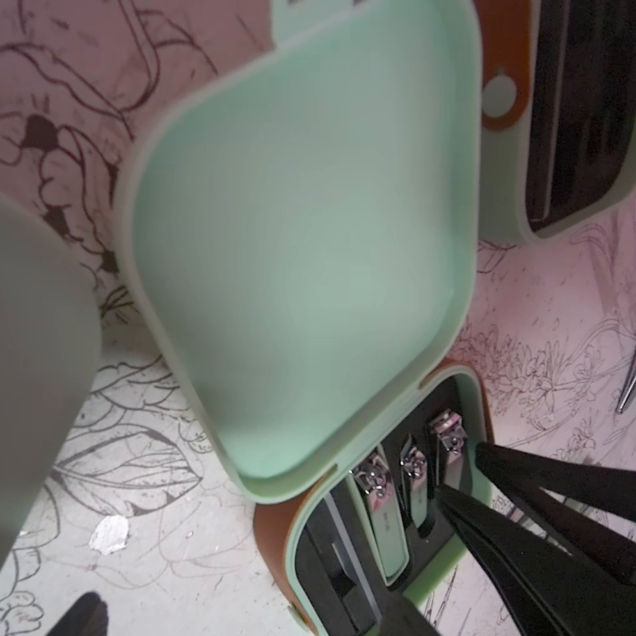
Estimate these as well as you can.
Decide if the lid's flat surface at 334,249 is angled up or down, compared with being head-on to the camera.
Down.

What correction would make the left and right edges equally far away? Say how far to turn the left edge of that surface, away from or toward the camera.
Turn it away from the camera by 34°.

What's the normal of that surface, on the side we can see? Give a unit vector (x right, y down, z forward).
(0.53, 0.24, -0.81)

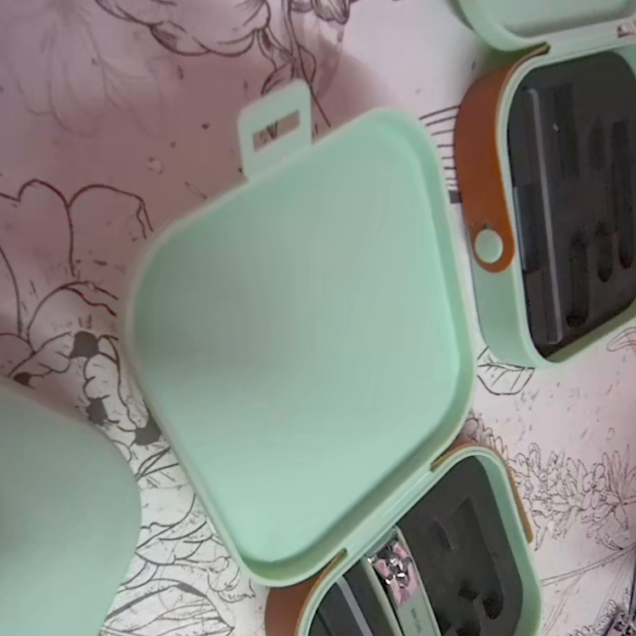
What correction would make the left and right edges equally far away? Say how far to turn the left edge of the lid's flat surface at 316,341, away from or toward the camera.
Turn it away from the camera by 36°.

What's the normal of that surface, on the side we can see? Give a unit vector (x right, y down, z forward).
(0.59, 0.09, -0.80)

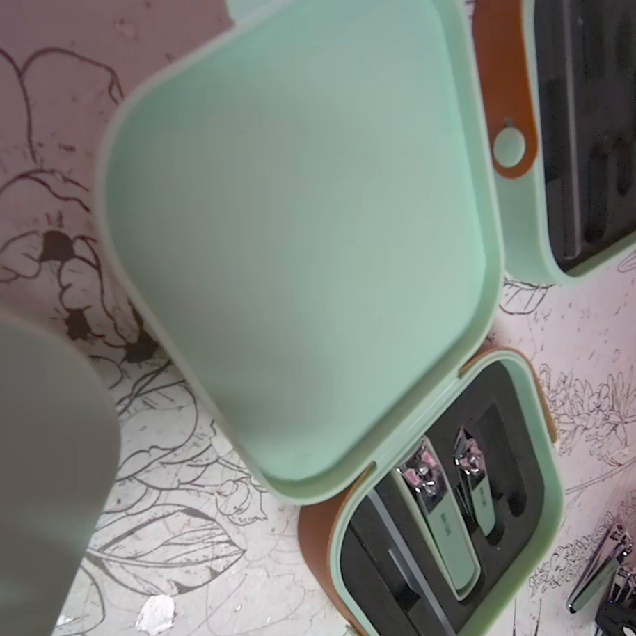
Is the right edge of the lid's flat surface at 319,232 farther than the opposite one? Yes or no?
Yes.

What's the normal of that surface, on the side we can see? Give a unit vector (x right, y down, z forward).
(0.57, 0.18, -0.80)

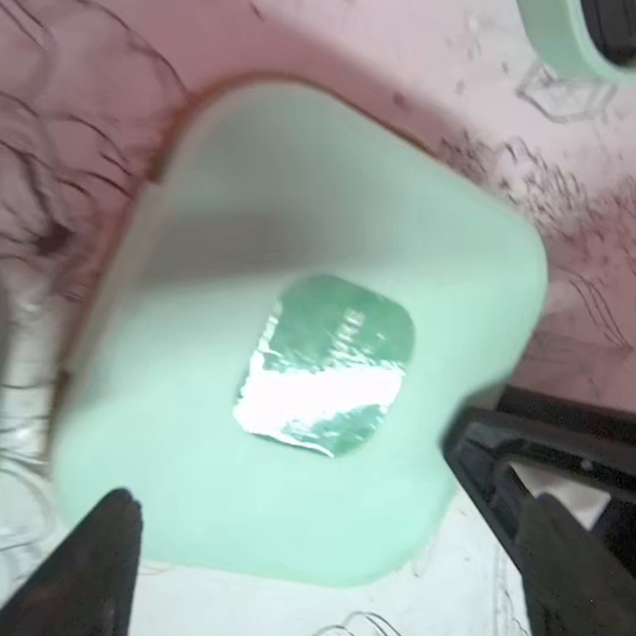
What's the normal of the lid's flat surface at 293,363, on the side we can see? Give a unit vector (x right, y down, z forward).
(0.31, 0.41, -0.86)

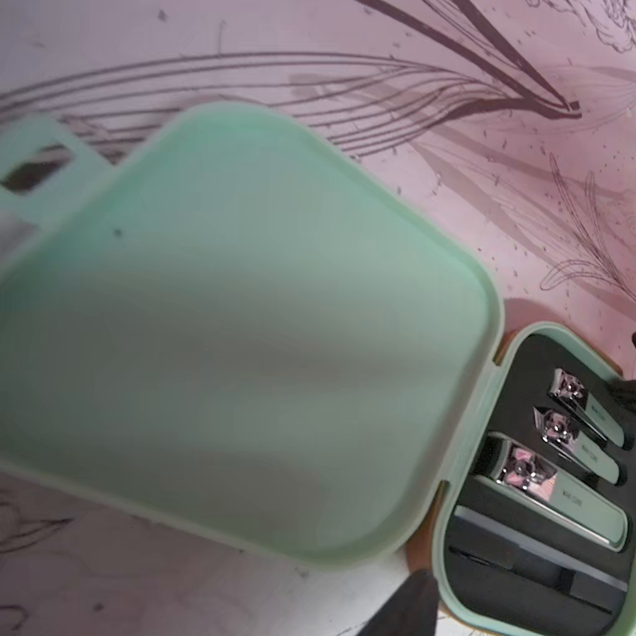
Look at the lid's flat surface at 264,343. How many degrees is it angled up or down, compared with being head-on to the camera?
Up by 12°.

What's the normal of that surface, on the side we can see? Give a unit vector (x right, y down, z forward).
(0.20, -0.25, -0.95)

